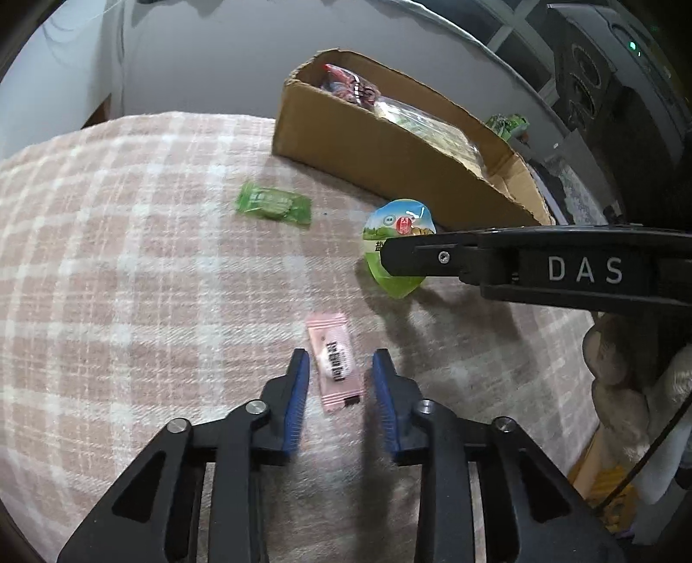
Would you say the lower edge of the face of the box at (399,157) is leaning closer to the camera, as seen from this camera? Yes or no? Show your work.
Normal (right, down, forward): (-0.23, 0.86, -0.45)
Result: no
